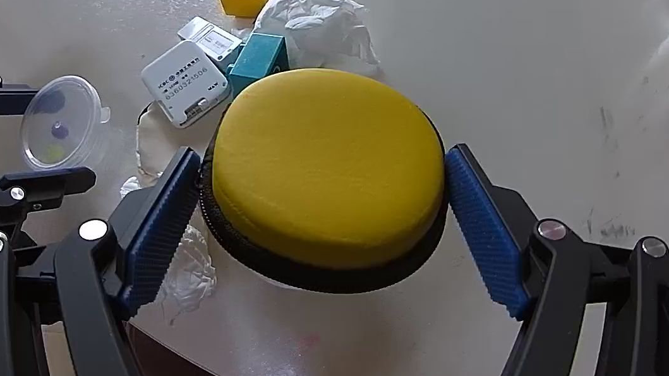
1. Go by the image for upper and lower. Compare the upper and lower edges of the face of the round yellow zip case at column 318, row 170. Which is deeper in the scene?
Upper
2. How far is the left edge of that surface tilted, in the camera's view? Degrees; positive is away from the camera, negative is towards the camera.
-5
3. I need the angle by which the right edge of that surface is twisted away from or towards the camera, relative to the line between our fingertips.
Away by 4°
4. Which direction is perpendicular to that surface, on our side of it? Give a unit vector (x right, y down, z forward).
x=0.11, y=-0.50, z=-0.86
